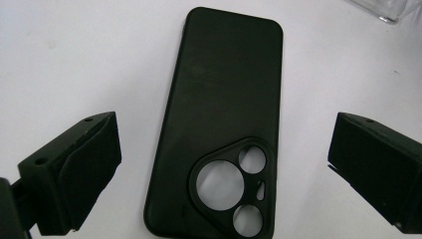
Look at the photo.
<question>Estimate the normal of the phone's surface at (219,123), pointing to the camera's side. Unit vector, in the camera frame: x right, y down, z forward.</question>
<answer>(0.09, -0.29, -0.95)</answer>
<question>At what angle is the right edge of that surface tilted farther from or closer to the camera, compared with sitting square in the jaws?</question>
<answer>farther by 5°</answer>
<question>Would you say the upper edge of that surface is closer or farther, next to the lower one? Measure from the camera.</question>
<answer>farther</answer>
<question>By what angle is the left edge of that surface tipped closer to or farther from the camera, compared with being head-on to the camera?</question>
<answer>closer by 8°</answer>
